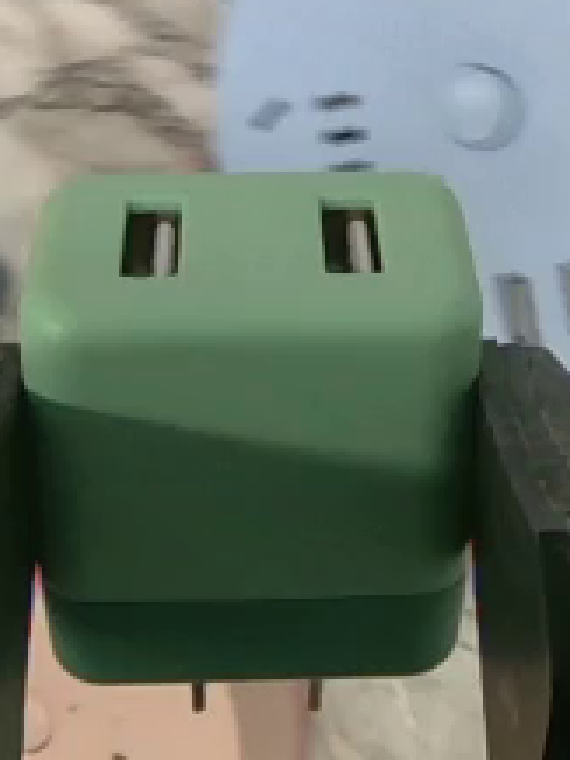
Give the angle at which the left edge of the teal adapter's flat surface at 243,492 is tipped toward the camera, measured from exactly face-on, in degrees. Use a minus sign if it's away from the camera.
-2
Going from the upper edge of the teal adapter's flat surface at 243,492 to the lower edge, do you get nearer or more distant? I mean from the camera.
More distant
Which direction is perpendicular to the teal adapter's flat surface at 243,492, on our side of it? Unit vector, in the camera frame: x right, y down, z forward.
(0.00, 0.58, -0.81)
